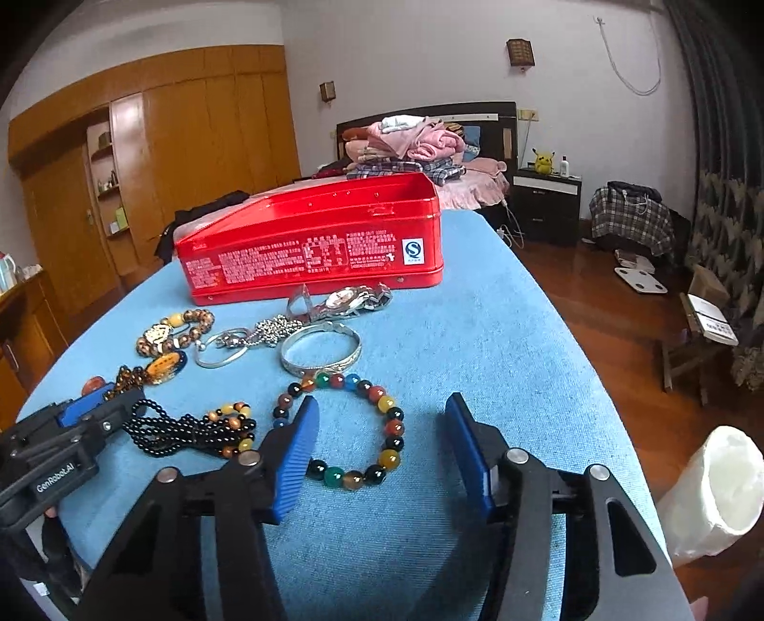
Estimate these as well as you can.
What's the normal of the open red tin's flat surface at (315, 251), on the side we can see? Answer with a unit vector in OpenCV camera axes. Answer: [-0.09, 0.51, -0.86]
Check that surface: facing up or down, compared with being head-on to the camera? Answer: Down.
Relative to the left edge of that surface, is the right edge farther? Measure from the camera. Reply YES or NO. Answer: NO
